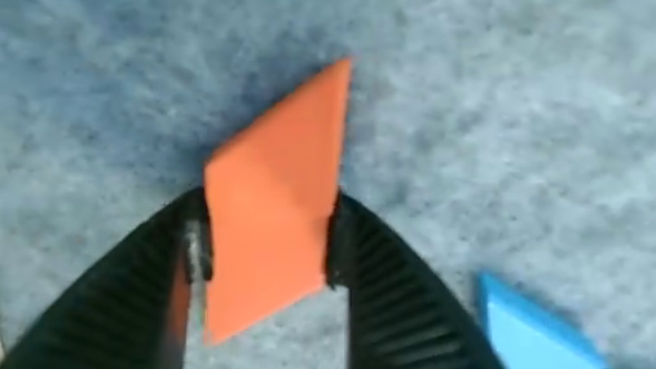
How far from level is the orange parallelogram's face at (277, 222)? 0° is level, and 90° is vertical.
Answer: 5 degrees
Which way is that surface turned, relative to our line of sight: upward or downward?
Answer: Downward
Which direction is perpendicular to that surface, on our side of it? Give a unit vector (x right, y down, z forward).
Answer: x=0.07, y=0.49, z=-0.87
